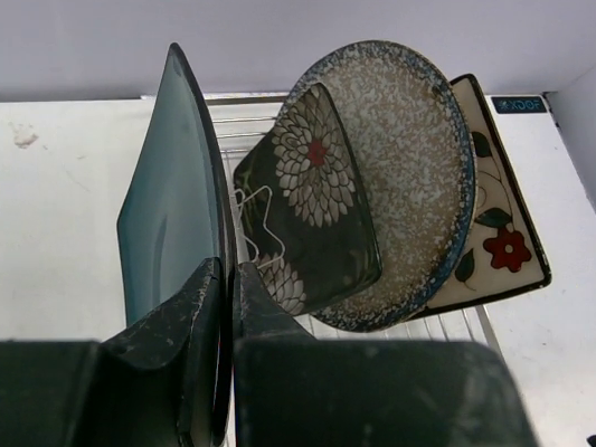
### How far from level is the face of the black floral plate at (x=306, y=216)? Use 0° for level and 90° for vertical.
74 degrees

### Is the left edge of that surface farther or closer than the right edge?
farther

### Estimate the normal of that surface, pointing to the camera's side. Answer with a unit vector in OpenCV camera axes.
(-0.80, 0.00, -0.60)

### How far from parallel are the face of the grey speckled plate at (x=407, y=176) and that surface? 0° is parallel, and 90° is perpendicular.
1 degree

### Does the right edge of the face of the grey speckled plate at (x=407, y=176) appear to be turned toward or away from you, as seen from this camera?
toward

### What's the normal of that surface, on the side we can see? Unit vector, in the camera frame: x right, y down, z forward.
(-0.79, 0.01, -0.62)

